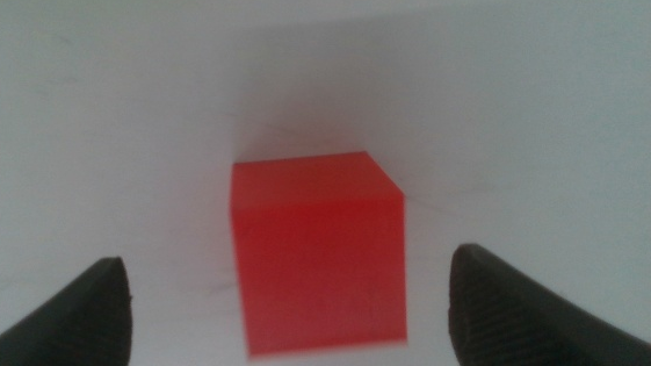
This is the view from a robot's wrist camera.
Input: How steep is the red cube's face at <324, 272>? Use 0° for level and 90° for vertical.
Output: 1 degree.
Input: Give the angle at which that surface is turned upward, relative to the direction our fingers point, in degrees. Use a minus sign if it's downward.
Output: 6
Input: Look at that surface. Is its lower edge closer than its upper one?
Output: No.
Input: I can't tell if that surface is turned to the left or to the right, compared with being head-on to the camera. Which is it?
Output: Right.
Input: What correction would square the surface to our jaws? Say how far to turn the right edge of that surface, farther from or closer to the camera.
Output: Turn it closer to the camera by 6 degrees.
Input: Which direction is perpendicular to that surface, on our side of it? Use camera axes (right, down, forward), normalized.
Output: (0.19, 0.29, -0.94)
